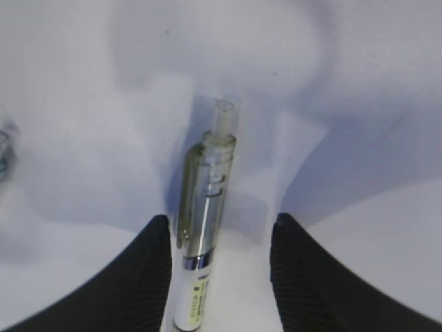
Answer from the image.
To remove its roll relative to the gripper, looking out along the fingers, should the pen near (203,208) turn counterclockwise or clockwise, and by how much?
Turn it 9 degrees counterclockwise.
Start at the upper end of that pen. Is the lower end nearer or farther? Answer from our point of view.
Farther.
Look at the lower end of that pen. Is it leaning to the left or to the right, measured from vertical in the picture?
To the left.
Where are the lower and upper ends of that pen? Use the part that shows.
(182,330) and (221,100)
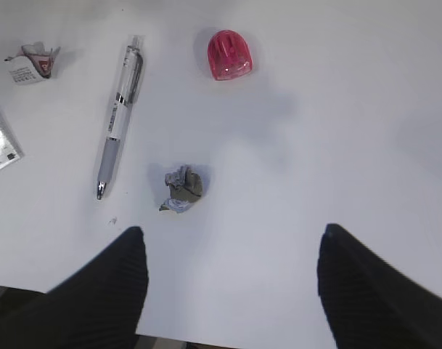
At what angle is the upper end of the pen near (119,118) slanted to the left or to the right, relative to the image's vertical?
15 degrees to the right.
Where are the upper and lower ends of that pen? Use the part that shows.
(140,36) and (97,199)
